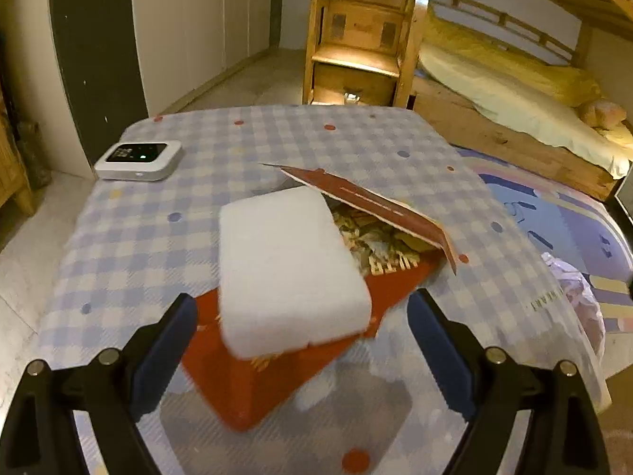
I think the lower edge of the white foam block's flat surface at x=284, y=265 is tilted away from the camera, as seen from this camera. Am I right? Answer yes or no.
No
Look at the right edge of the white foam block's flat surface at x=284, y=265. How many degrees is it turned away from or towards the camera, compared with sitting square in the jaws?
4 degrees towards
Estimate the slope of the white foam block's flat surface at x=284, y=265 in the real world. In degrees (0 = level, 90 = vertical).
7 degrees
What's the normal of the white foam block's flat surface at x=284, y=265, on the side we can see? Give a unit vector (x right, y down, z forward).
x=-0.02, y=-0.68, z=-0.74
